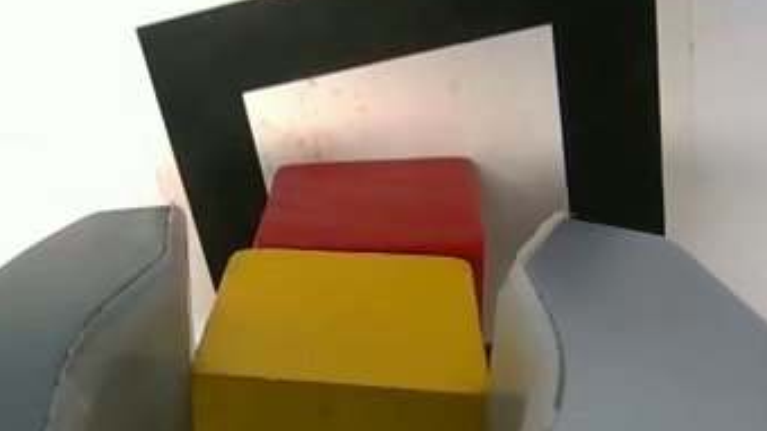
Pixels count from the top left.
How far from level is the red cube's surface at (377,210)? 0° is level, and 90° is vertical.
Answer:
88°
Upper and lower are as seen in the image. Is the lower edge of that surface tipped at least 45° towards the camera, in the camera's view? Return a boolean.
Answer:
true
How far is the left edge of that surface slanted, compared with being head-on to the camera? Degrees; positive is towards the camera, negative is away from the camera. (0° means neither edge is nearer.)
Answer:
-3
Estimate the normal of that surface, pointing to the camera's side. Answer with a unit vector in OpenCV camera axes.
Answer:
x=-0.02, y=-0.92, z=-0.39
